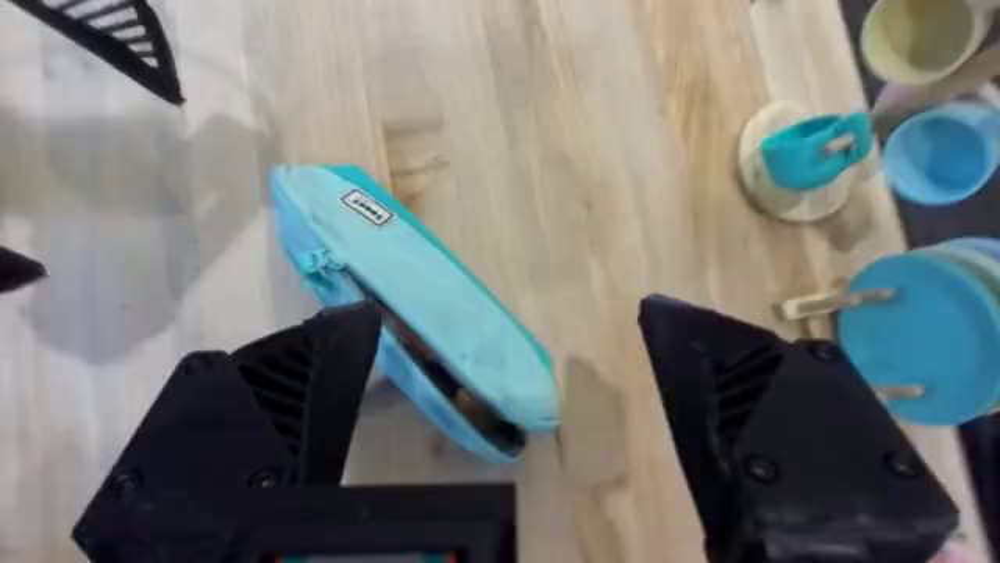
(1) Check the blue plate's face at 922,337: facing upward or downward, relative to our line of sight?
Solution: Down.
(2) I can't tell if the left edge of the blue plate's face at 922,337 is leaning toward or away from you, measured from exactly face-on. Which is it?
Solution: Away.
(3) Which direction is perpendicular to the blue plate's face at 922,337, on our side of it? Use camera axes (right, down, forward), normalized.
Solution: [-0.94, 0.11, -0.33]
